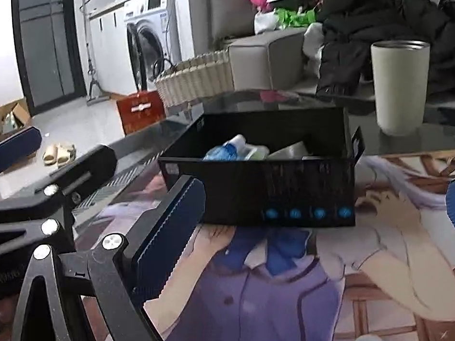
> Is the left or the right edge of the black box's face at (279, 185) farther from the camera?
left
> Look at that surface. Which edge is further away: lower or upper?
lower
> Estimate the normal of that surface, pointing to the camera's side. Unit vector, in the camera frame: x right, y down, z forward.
x=-0.31, y=0.53, z=-0.79
